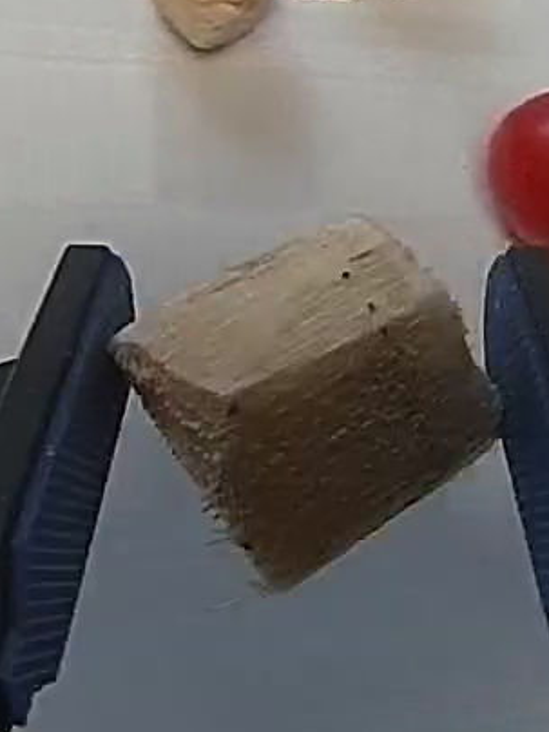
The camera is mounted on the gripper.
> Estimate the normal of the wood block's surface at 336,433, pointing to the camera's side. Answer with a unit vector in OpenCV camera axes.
[0.38, 0.33, -0.87]
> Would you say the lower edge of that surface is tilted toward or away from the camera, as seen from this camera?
away from the camera
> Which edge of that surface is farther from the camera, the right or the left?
the right edge
